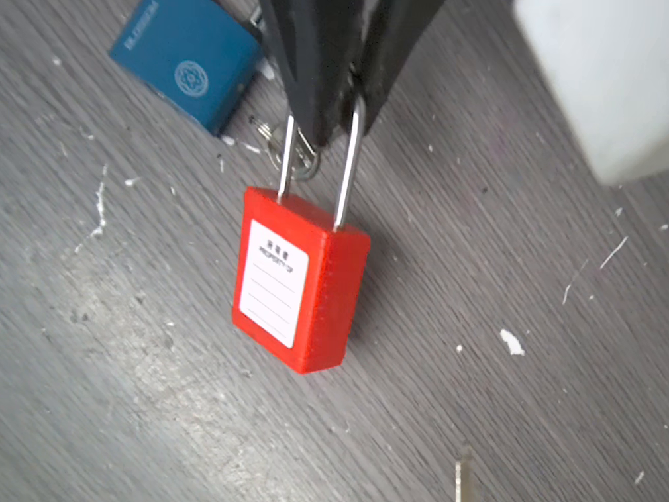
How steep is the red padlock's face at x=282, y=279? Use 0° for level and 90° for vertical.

28°

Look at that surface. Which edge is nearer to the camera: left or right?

the right edge

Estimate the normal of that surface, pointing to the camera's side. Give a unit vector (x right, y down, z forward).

(-0.59, -0.04, -0.81)

